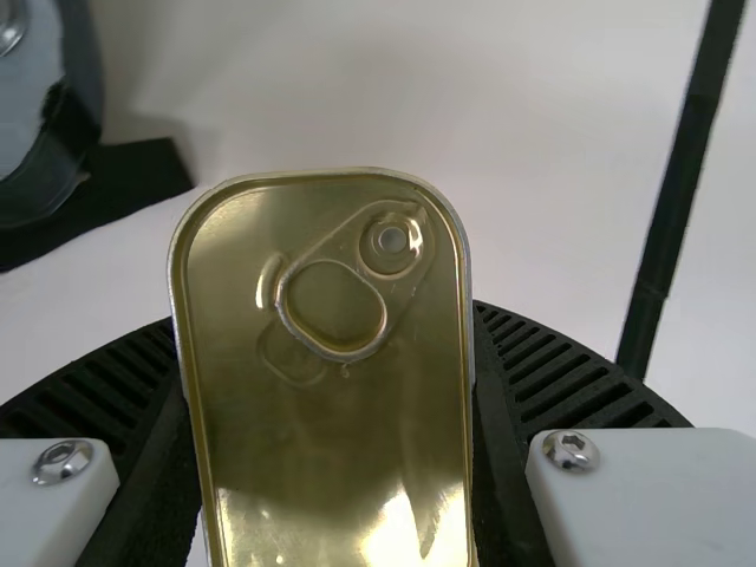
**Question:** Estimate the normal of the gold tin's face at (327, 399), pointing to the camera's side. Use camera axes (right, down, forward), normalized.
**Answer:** [0.04, 0.08, -1.00]

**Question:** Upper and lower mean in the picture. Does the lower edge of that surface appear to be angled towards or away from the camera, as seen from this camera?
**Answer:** Away.

